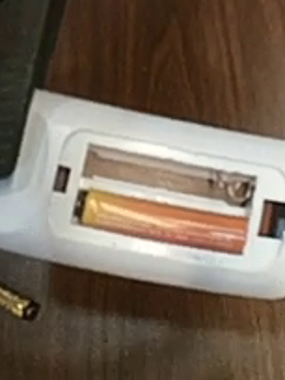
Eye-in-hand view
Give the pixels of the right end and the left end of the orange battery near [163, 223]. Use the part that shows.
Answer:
[247, 239] and [80, 205]
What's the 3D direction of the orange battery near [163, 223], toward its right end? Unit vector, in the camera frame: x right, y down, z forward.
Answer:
x=0.97, y=0.22, z=0.06
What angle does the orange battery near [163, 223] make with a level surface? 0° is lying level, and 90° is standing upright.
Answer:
17°.
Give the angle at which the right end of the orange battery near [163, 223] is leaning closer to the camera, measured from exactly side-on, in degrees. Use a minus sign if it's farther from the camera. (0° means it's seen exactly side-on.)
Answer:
-6
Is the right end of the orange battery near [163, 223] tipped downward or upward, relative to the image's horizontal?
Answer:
Downward.
